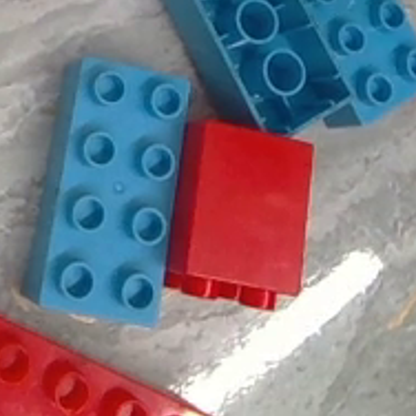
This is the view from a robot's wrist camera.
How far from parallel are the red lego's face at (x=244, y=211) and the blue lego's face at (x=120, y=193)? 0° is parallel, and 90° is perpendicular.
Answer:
1°
